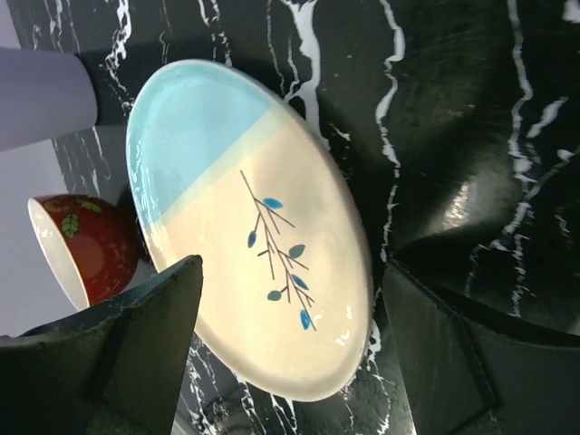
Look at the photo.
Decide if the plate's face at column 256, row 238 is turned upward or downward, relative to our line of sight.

Down.

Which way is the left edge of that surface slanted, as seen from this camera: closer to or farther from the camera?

Farther.

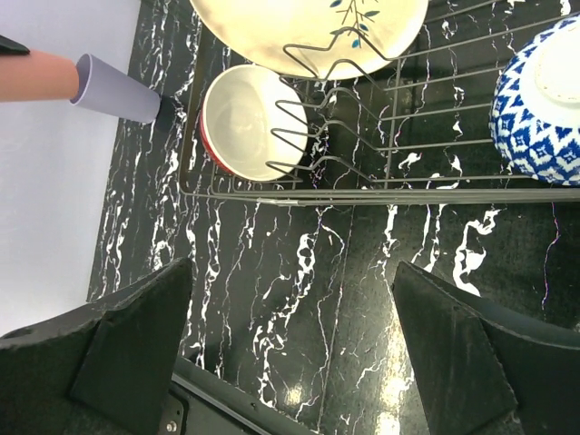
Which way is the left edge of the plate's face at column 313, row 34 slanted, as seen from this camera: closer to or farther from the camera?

Farther.

